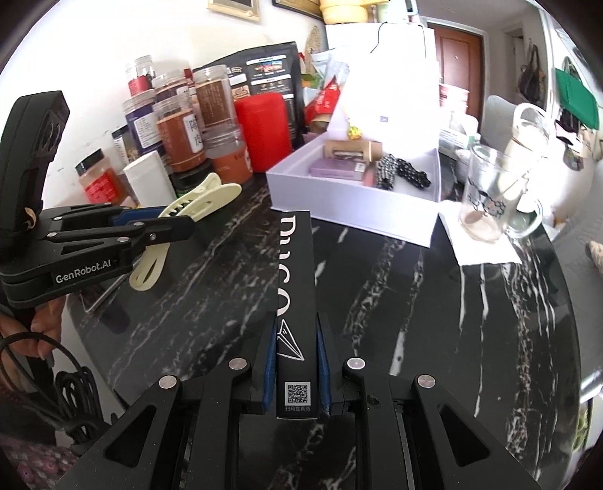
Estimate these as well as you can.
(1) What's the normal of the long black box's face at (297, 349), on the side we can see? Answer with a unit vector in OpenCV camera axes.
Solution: (-0.06, -0.67, -0.74)
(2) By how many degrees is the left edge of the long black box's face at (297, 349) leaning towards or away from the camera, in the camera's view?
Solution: away by 4 degrees
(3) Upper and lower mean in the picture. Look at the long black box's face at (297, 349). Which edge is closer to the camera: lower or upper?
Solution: lower
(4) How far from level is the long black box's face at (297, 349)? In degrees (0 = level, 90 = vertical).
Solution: 6 degrees
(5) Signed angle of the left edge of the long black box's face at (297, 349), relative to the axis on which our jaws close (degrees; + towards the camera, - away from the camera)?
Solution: -5
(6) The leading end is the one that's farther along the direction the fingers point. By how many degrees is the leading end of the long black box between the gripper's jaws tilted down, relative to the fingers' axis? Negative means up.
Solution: -37
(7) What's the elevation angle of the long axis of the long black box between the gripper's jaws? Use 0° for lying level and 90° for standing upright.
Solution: 7 degrees
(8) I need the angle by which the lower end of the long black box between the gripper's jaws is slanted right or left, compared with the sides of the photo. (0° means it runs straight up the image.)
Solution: right by 1 degree
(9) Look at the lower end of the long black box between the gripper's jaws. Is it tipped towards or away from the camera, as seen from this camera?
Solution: towards
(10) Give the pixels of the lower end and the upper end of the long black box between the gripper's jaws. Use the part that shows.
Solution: (298, 419) and (294, 211)
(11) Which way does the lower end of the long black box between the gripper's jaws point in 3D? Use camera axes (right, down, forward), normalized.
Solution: (0.03, 0.75, -0.66)
